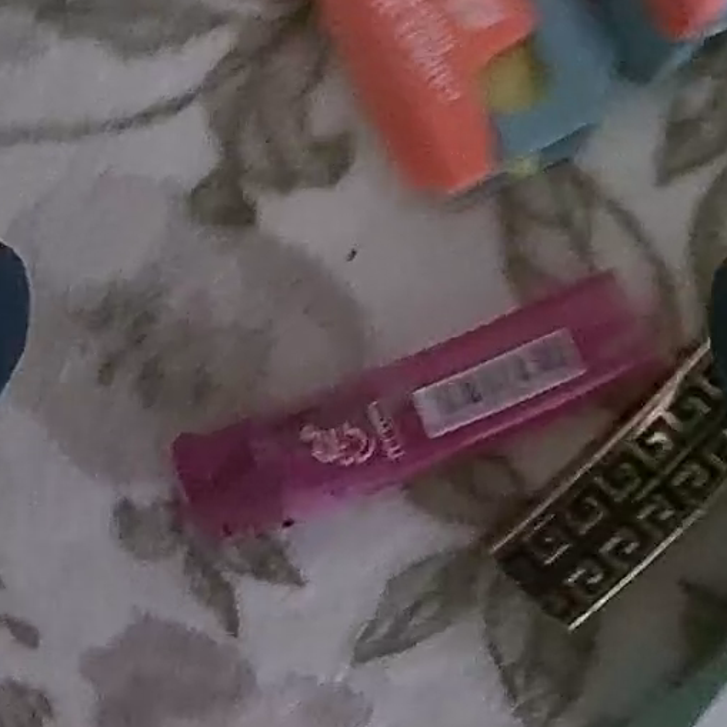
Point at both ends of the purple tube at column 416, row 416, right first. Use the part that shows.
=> column 641, row 308 and column 182, row 504
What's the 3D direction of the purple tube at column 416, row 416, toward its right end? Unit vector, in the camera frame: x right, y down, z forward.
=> (0.91, -0.40, -0.13)
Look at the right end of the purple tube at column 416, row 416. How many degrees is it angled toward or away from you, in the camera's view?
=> 6 degrees toward me
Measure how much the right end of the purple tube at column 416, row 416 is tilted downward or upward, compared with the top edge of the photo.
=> 23 degrees upward
